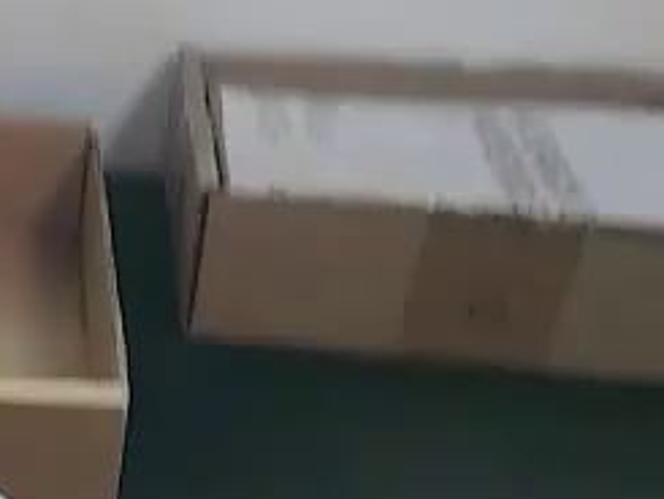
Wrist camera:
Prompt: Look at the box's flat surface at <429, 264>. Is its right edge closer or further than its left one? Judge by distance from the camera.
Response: further

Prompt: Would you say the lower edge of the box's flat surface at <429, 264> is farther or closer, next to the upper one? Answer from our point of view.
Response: farther

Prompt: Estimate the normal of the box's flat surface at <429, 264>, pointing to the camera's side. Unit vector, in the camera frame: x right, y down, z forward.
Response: (0.18, 0.52, -0.84)

